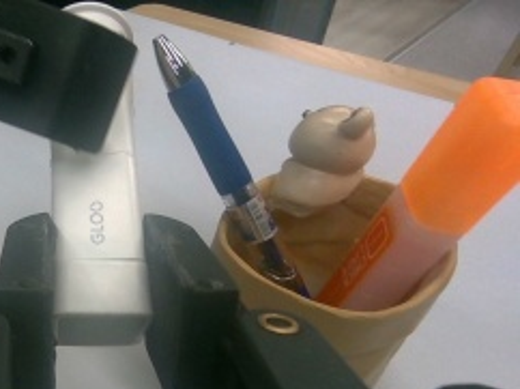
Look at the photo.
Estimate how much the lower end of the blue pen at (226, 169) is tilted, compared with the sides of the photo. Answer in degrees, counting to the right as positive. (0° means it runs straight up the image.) 26
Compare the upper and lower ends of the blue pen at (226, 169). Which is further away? Lower
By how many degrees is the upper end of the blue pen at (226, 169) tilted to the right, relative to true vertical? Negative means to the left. -36
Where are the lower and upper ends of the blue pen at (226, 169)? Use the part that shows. (291, 302) and (160, 35)
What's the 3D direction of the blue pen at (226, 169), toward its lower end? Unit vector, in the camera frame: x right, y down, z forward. x=0.39, y=0.85, z=0.34
